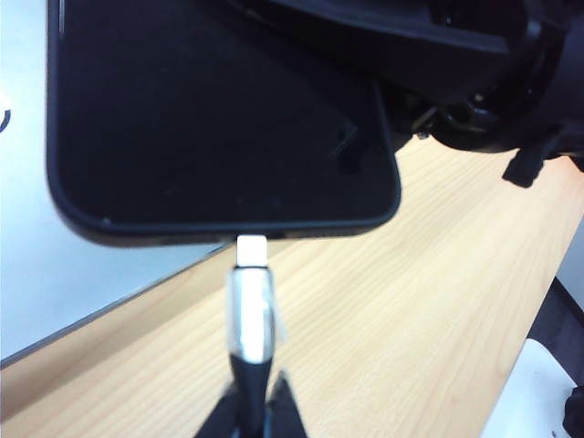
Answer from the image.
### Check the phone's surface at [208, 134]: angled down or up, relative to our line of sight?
Up.

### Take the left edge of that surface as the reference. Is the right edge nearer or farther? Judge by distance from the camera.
Farther.

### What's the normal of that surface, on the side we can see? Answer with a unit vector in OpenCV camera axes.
[0.38, -0.34, -0.86]

